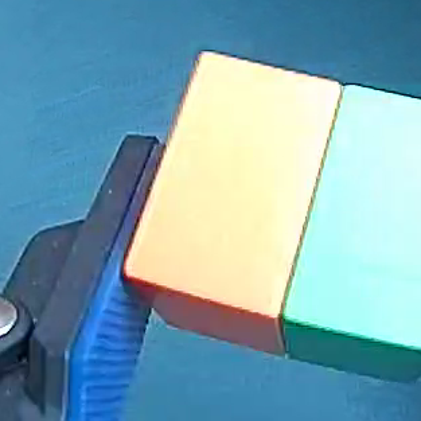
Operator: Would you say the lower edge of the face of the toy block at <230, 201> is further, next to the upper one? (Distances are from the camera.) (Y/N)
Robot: N
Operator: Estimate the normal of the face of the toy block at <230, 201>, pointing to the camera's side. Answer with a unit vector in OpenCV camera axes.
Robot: (-0.10, -0.31, -0.94)
